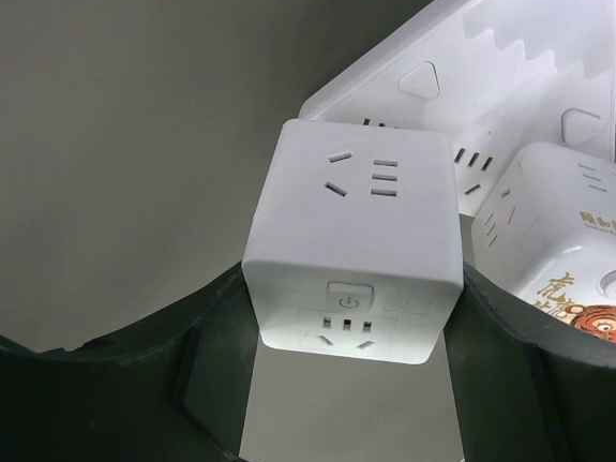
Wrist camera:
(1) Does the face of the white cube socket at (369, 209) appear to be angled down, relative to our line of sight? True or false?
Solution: False.
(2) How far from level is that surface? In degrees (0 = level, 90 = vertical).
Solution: 69 degrees.
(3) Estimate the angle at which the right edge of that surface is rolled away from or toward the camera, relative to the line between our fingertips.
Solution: Away from the camera by 3 degrees.
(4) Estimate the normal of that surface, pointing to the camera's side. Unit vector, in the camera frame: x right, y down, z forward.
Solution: (-0.04, -0.62, -0.78)
